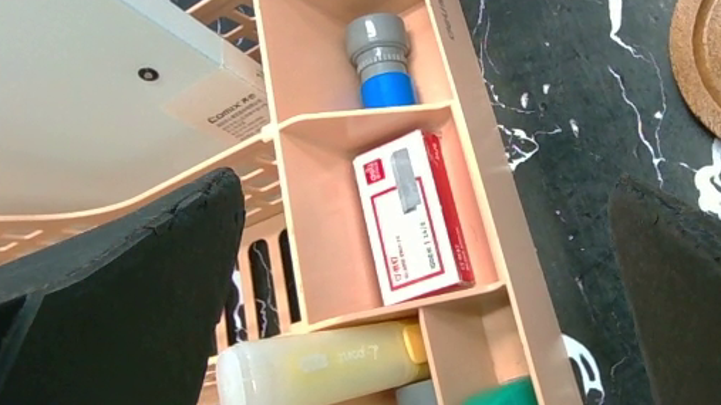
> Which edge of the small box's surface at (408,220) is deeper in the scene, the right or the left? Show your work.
Normal (right, down, forward): x=-0.56, y=-0.12, z=-0.82
Result: Left
